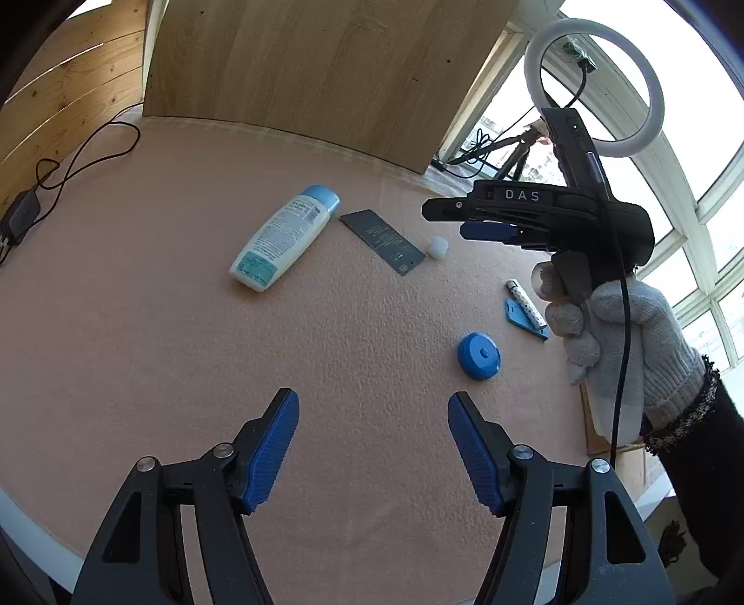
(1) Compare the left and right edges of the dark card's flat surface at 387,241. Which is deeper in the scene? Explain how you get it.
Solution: Normal (right, down, forward): x=0.36, y=-0.52, z=-0.78
Result: the right edge
